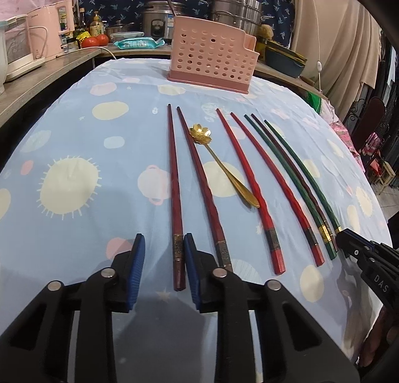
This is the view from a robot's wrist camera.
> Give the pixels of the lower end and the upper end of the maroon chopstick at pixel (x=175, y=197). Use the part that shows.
(x=179, y=291) and (x=169, y=104)
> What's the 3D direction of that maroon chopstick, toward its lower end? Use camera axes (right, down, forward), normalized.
x=0.12, y=0.81, z=-0.58
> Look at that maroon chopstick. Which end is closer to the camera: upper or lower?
The lower end.
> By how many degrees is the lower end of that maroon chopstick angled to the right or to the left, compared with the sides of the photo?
To the right by 3 degrees.
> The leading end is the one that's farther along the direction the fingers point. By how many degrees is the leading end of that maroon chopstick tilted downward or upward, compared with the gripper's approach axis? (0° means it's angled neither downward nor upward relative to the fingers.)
Upward by 38 degrees.
